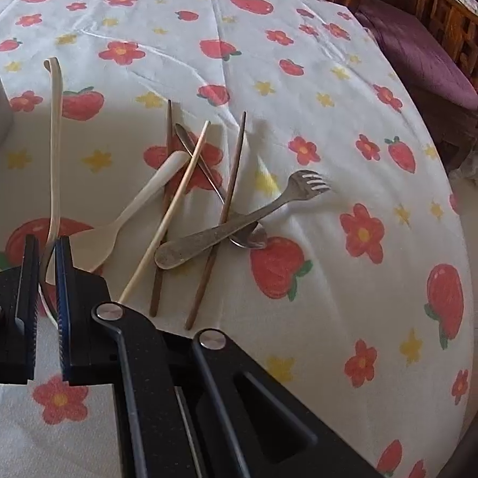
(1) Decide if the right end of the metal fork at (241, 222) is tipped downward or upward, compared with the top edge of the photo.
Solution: upward
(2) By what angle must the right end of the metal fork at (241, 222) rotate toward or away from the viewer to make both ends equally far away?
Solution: turn it toward the viewer by 29°
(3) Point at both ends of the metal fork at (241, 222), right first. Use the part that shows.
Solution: (322, 174) and (155, 262)
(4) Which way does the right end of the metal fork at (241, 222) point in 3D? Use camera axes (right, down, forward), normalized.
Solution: [0.81, -0.39, 0.43]
